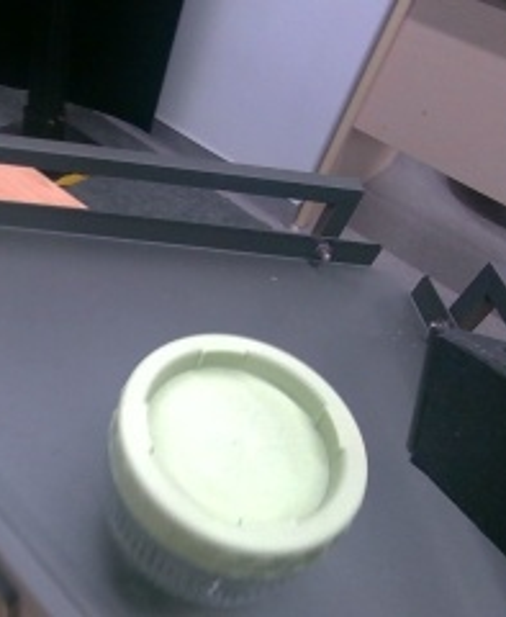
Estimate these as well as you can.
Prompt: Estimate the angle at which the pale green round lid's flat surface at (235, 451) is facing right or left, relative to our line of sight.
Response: 21 degrees right.

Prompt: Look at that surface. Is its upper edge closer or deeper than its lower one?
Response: Deeper.

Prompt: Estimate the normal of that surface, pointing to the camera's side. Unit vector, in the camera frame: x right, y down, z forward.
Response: x=0.31, y=-0.71, z=-0.63

